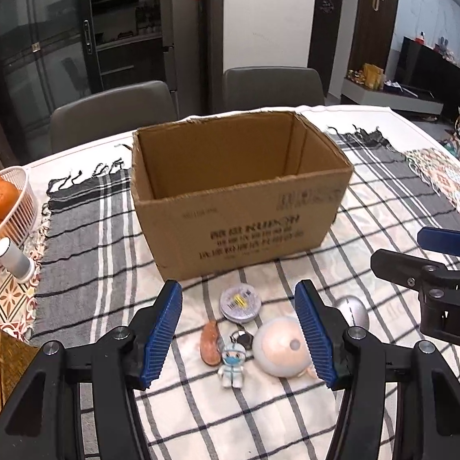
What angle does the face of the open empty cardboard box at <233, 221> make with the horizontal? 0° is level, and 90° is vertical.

89 deg

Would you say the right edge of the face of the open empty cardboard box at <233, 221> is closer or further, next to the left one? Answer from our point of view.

further

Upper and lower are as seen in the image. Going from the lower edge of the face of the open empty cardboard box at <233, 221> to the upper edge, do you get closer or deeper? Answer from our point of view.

closer

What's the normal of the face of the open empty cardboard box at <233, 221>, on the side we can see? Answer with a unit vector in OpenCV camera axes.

[0.26, 0.76, -0.59]

